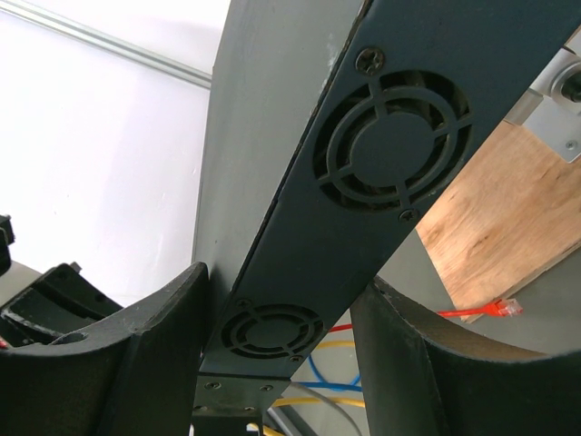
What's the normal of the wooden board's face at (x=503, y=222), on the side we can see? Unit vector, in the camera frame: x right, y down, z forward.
[-0.90, -0.24, -0.38]

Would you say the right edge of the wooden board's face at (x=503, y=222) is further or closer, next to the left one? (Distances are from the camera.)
Closer.

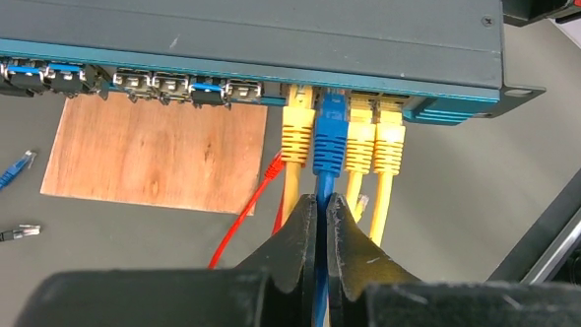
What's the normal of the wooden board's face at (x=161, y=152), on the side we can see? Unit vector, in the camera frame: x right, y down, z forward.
[0.06, -0.22, -0.97]

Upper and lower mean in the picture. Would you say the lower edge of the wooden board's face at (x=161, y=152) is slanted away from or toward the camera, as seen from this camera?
Toward the camera.

